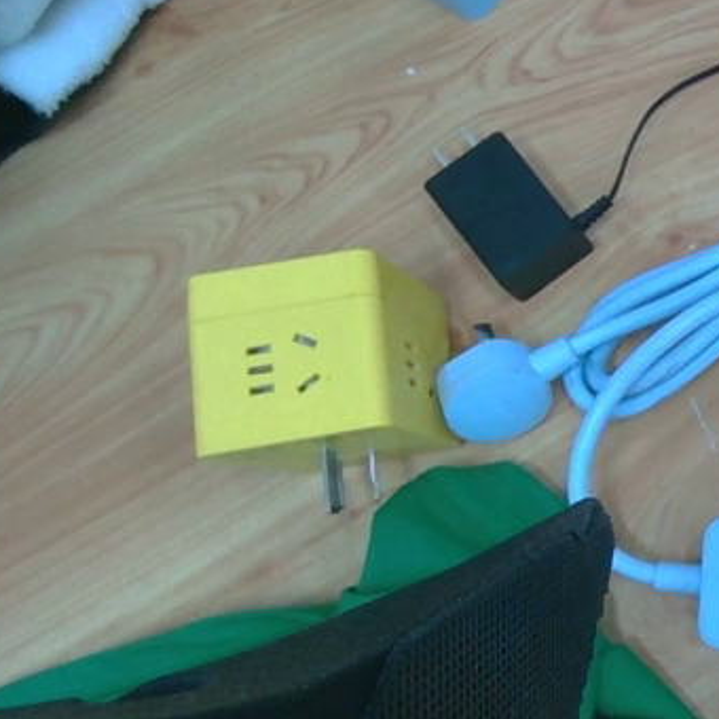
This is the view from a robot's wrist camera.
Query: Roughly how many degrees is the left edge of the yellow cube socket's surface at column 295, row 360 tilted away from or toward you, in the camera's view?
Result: 30 degrees away from me.
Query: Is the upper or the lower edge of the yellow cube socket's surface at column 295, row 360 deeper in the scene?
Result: The upper edge.
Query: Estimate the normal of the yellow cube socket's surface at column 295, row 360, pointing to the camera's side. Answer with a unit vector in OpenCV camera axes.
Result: x=-0.44, y=-0.19, z=-0.88
